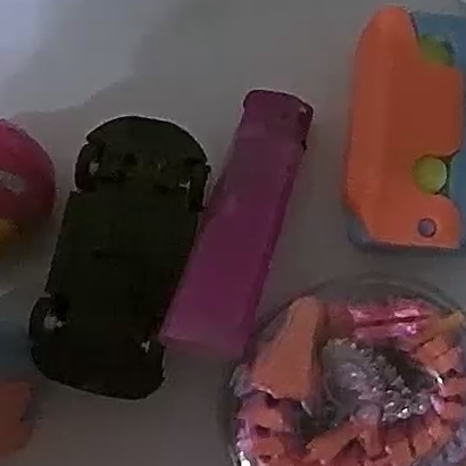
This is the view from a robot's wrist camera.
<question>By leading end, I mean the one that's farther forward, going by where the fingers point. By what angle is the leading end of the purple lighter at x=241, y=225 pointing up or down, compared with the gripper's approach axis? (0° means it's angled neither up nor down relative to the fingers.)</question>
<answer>up by 21°</answer>
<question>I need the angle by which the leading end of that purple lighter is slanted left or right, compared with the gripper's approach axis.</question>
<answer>right by 17°</answer>
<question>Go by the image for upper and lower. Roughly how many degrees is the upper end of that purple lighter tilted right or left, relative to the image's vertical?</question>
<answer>right by 17°</answer>
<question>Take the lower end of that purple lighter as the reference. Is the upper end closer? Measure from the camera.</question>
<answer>no</answer>
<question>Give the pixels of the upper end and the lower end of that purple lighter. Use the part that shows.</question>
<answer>x=281, y=93 and x=199, y=356</answer>
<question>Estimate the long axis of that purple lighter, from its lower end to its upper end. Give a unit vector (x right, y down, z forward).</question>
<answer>x=0.26, y=-0.86, z=0.44</answer>
